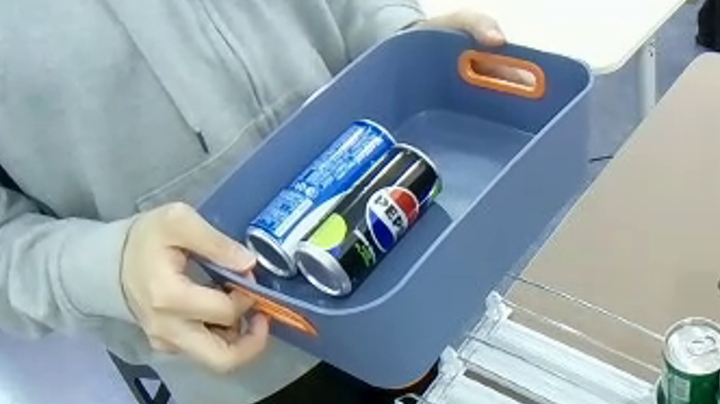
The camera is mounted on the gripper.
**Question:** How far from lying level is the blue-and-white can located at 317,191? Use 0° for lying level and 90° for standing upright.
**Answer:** 0 degrees.

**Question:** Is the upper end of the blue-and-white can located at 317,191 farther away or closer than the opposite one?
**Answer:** Farther away.

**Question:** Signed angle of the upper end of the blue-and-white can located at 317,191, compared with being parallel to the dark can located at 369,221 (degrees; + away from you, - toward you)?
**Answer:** -3

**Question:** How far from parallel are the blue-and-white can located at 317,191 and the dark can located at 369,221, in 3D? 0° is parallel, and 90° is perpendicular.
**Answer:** 3 degrees.

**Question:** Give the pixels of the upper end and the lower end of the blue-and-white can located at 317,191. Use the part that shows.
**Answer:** 382,126 and 254,258

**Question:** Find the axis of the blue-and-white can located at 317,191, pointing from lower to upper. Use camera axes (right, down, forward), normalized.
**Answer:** [0.62, -0.66, 0.44]

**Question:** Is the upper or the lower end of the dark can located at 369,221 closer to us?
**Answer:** The lower end.

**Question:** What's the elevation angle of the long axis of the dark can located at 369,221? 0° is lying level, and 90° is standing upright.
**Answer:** 2 degrees.

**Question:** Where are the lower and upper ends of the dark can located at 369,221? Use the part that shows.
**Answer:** 311,283 and 429,160

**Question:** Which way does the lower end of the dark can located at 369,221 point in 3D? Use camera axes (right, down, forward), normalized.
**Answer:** [-0.61, 0.63, -0.48]

